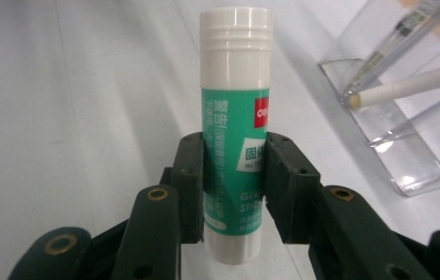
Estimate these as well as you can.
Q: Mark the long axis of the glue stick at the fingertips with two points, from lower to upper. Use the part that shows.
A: (231, 264) and (235, 8)
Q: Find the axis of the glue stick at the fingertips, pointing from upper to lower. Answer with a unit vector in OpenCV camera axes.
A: (0.00, 0.97, 0.24)
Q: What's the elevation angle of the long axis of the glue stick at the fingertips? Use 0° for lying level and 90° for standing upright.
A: 41 degrees.
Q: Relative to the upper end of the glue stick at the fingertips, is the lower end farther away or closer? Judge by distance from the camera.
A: Farther away.
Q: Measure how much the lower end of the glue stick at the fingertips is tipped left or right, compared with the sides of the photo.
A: 1 degree left.
